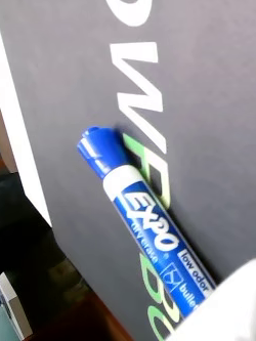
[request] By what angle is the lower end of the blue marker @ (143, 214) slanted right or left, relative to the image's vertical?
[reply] right by 31°
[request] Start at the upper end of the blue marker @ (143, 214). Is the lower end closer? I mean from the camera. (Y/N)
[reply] Y
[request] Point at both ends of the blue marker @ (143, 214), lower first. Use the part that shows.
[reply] (199, 305) and (90, 127)
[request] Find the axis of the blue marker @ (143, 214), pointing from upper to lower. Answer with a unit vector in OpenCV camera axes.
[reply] x=0.48, y=0.79, z=-0.39
